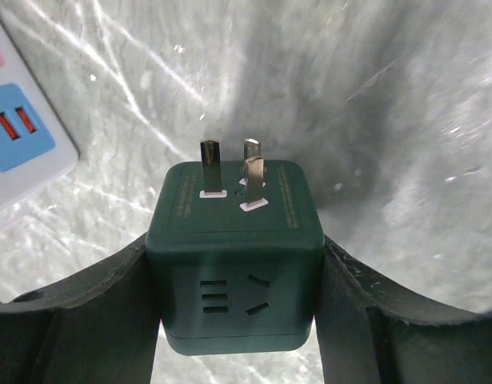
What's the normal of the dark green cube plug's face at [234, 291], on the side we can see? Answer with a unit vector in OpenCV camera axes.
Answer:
(0.03, 0.49, -0.87)
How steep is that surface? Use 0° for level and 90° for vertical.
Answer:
21°.
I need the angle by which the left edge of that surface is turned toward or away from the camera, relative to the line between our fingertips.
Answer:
Toward by 4°.
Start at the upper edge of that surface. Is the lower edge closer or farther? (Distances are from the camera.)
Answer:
Farther.
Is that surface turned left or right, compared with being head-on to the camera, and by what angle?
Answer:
Right by 1°.
